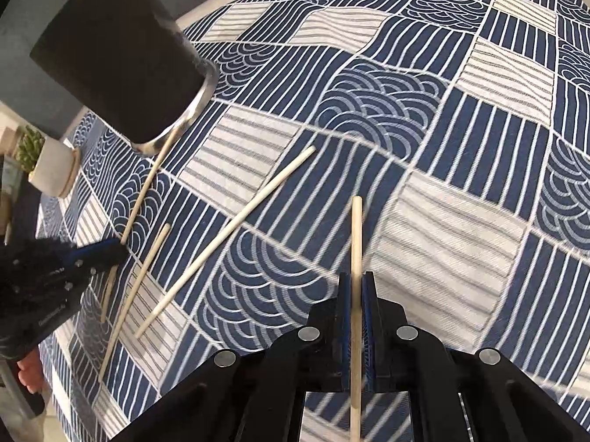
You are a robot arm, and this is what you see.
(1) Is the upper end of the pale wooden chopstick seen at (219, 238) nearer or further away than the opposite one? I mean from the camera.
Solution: nearer
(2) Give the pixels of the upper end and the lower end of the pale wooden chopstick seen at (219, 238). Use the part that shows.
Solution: (314, 147) and (137, 337)
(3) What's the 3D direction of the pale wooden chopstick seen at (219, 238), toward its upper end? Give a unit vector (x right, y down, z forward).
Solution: x=0.72, y=-0.69, z=-0.07
